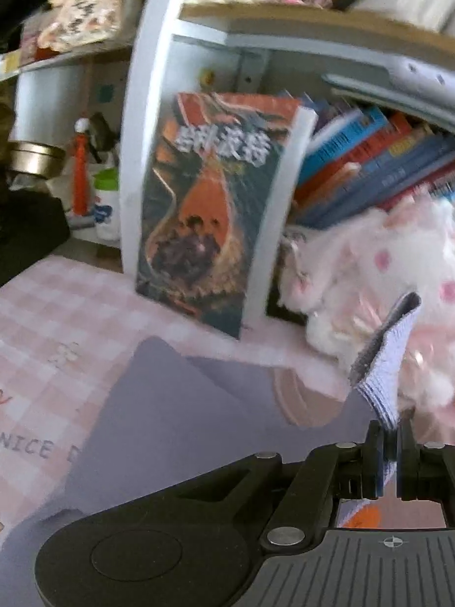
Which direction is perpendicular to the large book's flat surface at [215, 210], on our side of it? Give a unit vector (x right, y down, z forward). [-0.60, 0.19, -0.77]
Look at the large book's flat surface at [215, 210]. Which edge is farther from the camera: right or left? Left
